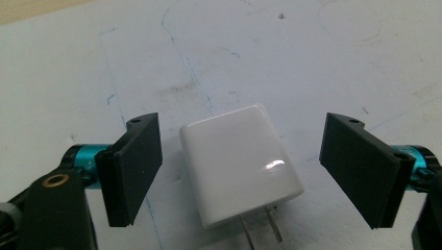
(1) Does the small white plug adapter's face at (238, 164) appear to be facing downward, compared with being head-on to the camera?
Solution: no
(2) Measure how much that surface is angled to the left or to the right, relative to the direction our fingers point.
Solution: 1° left
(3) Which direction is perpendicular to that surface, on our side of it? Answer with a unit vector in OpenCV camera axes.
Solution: x=-0.02, y=-0.46, z=-0.89
